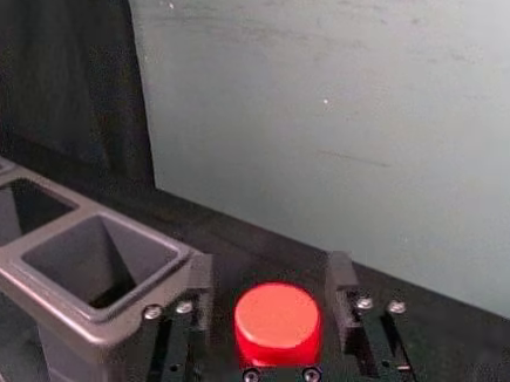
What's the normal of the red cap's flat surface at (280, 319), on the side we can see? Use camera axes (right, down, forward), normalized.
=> [-0.02, -0.84, -0.54]
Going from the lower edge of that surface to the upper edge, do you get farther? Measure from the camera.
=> yep
